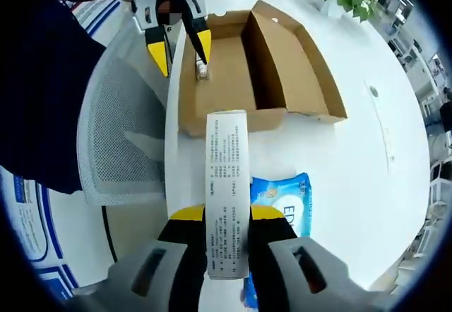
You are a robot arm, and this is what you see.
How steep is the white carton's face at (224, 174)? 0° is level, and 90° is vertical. 6°.
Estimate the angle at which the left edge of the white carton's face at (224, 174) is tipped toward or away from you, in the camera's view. 6° away.
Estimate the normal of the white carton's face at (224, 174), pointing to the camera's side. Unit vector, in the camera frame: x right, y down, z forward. (-0.09, -0.23, -0.97)
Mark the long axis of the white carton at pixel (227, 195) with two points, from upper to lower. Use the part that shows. (226, 110) and (227, 278)
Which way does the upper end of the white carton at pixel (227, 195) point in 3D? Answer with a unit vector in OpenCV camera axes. (0.00, -0.97, 0.25)
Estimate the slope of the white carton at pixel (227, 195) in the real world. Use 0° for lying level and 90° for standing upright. 7°.
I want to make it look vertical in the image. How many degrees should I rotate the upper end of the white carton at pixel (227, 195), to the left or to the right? 0°.
